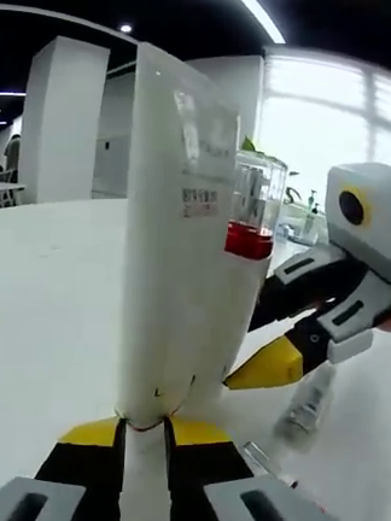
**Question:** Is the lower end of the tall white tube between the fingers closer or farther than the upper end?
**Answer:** Farther

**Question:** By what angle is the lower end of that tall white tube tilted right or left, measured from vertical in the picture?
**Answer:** 4° left

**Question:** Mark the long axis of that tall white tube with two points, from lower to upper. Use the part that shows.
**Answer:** (154, 429) and (183, 44)

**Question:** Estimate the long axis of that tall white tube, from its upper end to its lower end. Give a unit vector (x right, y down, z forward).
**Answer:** (-0.12, 0.94, 0.31)

